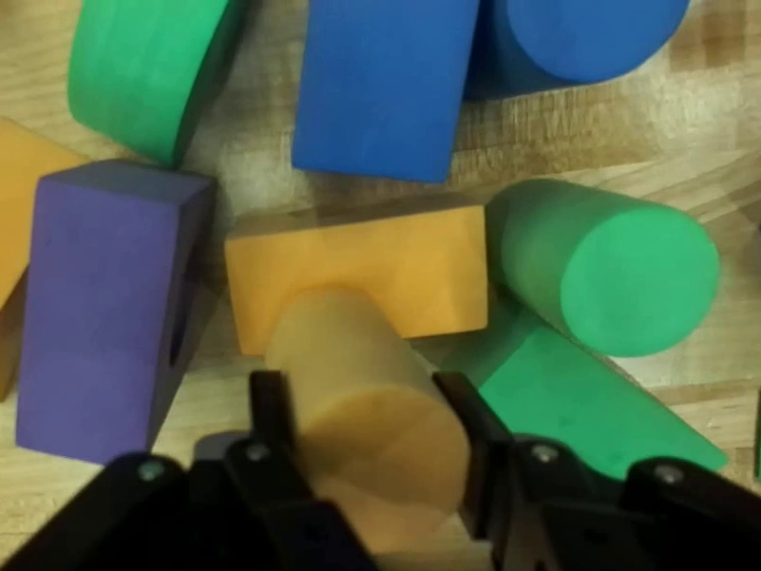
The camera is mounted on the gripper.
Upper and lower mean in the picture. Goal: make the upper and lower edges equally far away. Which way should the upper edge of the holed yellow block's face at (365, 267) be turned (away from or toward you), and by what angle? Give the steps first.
Normal (right, down, forward): [0.11, 0.21, -0.97]
Result: Turn it 11° away from me
